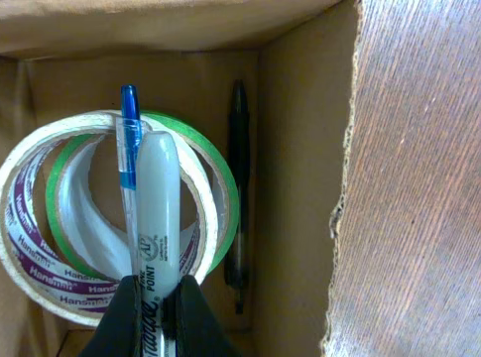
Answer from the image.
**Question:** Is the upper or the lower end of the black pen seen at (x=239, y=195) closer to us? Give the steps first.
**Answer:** Ends: lower (x=238, y=313); upper (x=240, y=79)
Axis, upper to lower (right, down, forward): x=-0.01, y=0.96, z=0.29
Result: the upper end

